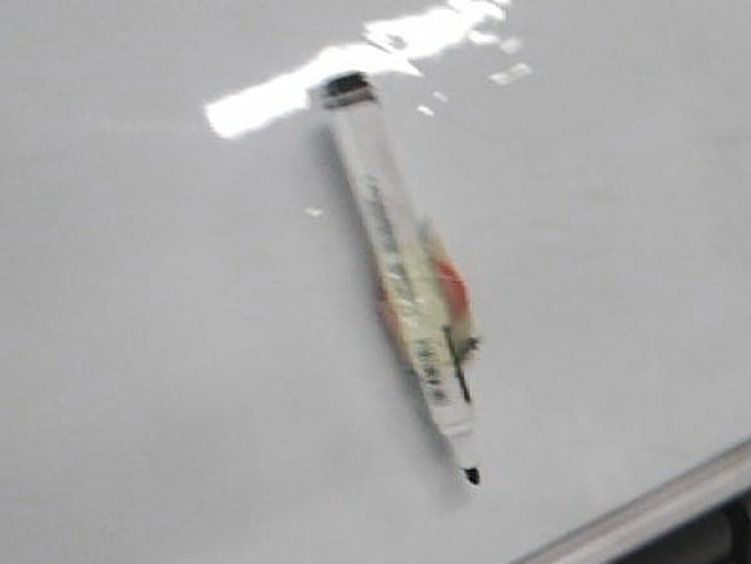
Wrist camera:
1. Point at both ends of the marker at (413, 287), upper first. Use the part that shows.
(343, 75) and (477, 483)
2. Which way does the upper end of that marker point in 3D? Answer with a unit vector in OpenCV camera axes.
[-0.31, -0.95, -0.09]
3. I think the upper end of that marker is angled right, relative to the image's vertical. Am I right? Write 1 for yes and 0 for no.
0
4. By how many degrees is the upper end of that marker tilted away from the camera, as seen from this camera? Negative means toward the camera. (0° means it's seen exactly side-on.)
-7
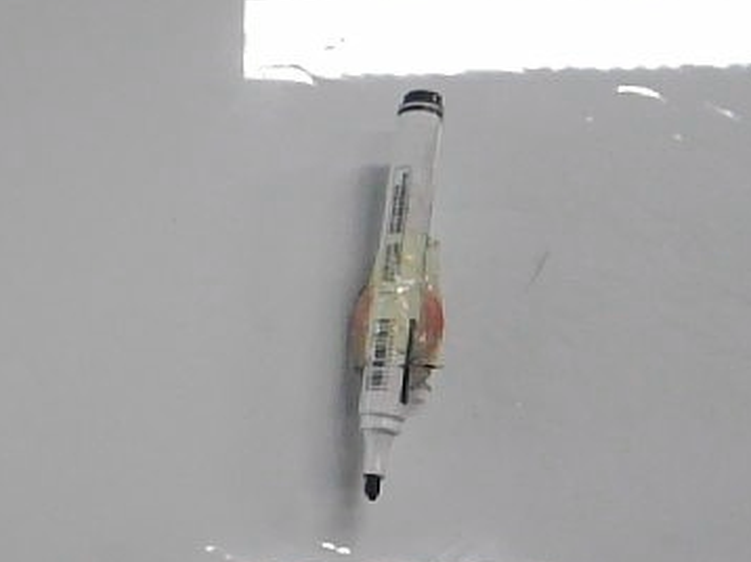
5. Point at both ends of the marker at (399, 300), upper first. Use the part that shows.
(424, 90) and (376, 500)
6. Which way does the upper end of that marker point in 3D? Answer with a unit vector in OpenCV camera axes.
[0.10, -0.95, 0.30]
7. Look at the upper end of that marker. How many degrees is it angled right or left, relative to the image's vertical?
right by 7 degrees
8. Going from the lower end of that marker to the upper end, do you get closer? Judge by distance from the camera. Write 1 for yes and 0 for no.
0
